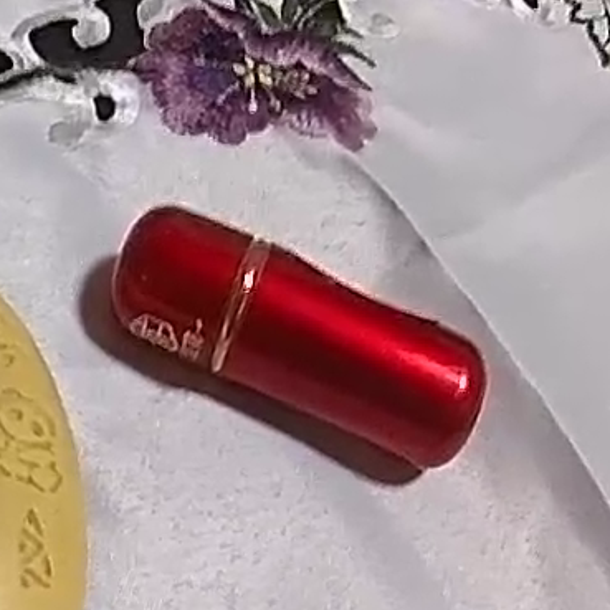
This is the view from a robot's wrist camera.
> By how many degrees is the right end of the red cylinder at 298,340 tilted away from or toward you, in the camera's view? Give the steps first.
Ends: right 475,426; left 115,261
Axis, left to right (right, down, forward): x=0.92, y=0.38, z=0.05
Result: 4° away.
